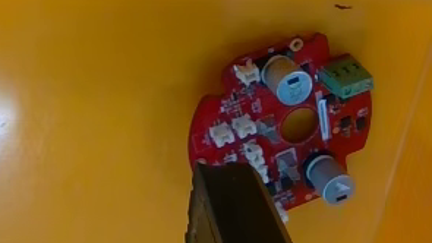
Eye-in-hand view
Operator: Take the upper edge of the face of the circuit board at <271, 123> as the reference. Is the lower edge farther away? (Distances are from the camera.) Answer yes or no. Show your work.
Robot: Normal (right, down, forward): [0.41, 0.55, -0.73]
Result: Yes
